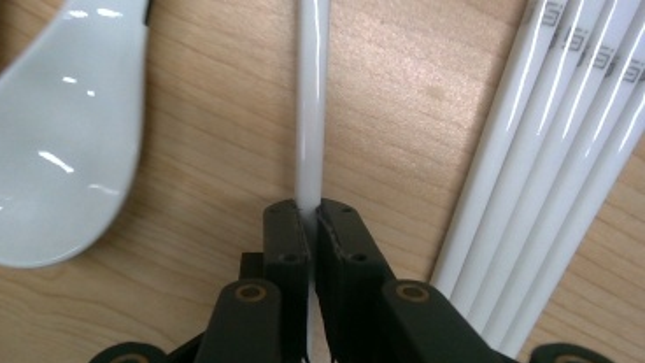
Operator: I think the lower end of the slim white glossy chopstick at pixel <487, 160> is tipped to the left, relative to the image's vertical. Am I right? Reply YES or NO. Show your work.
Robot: Ends: lower <438, 292>; upper <547, 0>
Result: YES
